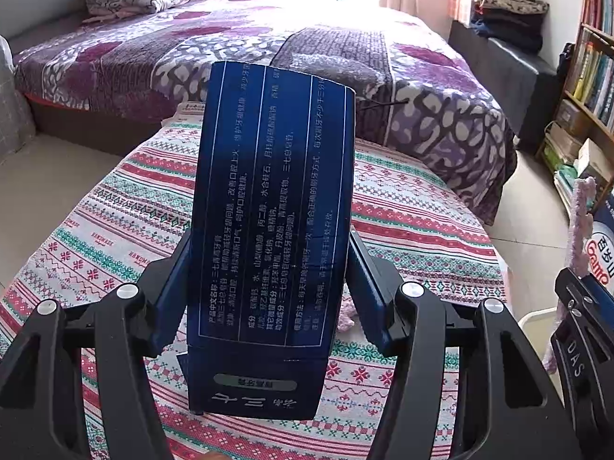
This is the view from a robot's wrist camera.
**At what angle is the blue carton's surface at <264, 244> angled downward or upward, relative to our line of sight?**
downward by 8 degrees

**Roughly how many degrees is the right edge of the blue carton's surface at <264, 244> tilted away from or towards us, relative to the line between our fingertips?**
away from us by 3 degrees

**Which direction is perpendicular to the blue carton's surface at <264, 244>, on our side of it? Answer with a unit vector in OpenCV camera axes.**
[0.18, 0.09, -0.98]

